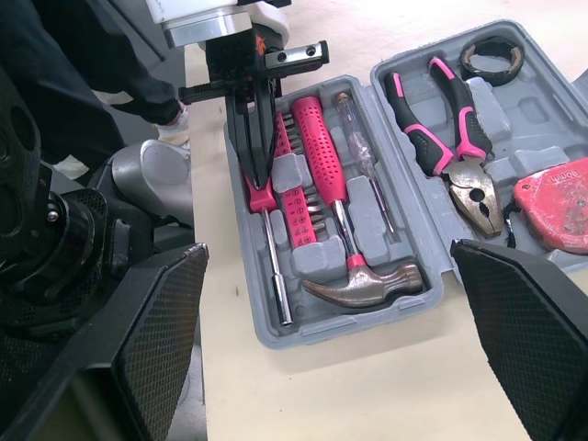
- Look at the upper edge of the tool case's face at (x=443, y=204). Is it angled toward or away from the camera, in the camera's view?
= Away
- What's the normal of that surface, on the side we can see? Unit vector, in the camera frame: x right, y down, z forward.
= x=-0.24, y=-0.42, z=-0.88
